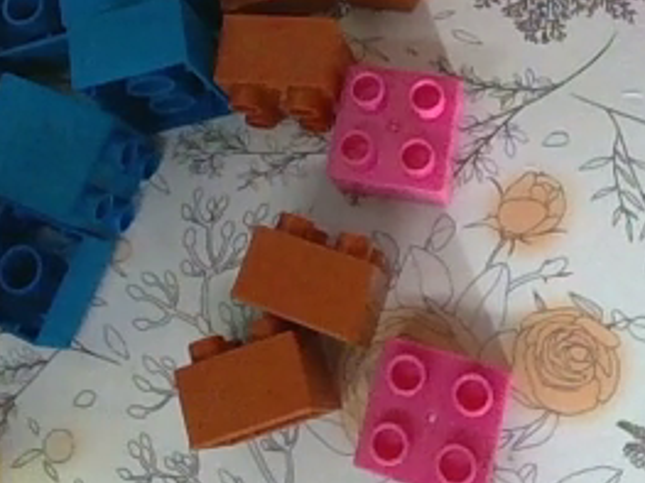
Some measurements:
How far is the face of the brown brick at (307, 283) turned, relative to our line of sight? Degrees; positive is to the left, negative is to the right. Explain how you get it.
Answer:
Normal (right, down, forward): x=-0.22, y=-0.17, z=-0.96
Result: 14
